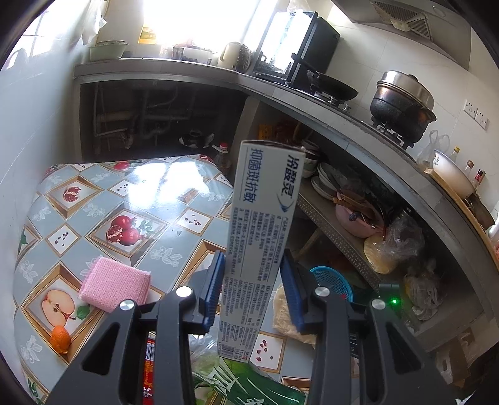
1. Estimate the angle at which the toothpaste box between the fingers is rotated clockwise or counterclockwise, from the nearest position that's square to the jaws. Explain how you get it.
Ends: upper (271,141); lower (234,360)
Axis, lower to upper (right, down, forward): (0.14, -0.96, -0.22)
Fingers: (-0.01, -0.23, 0.97)
Result: 8° clockwise
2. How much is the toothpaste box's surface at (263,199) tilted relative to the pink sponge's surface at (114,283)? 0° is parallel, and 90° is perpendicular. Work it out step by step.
Normal (right, down, forward): (-0.13, 0.29, -0.95)
Other normal: (0.29, -0.75, -0.60)
Result: 72°
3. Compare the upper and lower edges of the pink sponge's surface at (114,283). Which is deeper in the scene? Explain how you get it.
Normal (right, down, forward): (0.29, -0.75, -0.60)
Result: upper
